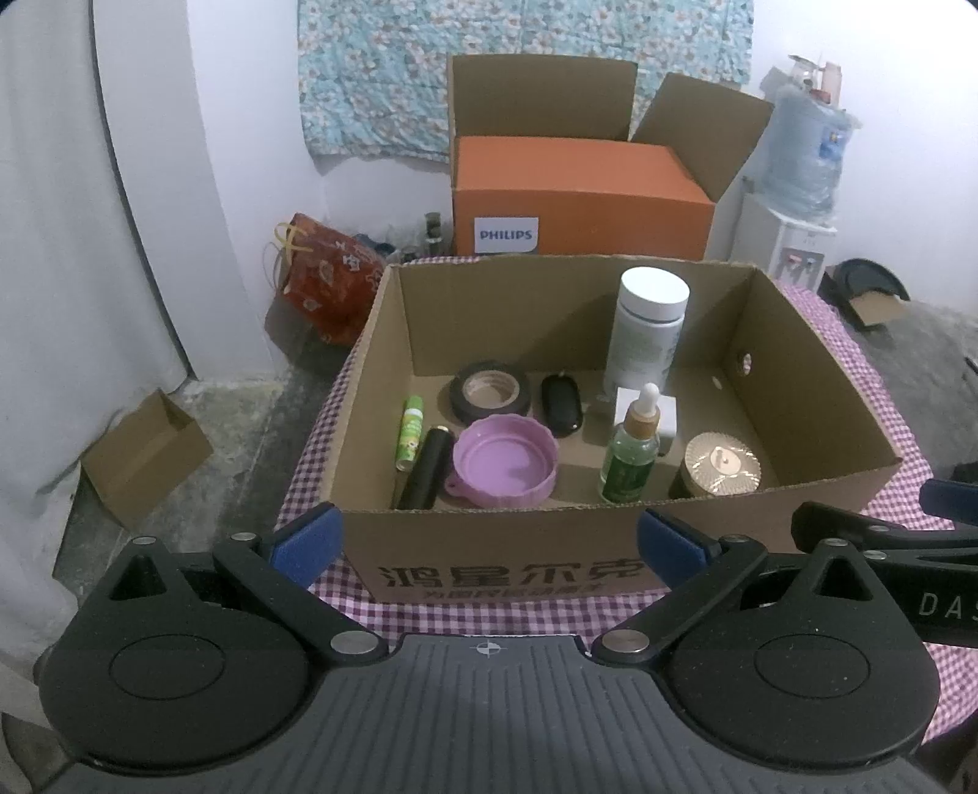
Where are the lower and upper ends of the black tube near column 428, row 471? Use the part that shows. column 413, row 515 and column 443, row 426
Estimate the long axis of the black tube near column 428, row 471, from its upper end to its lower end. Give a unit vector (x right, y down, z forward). x=-0.19, y=0.72, z=-0.66
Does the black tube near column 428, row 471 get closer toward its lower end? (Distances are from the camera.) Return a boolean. True
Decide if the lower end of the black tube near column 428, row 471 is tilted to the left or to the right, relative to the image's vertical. Left
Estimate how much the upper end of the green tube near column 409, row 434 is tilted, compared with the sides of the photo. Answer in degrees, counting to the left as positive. -10
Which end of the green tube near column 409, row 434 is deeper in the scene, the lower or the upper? Upper
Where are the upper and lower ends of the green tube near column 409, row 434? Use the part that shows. column 416, row 395 and column 403, row 472
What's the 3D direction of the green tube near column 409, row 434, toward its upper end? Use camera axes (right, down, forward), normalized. x=0.02, y=-0.69, z=0.73
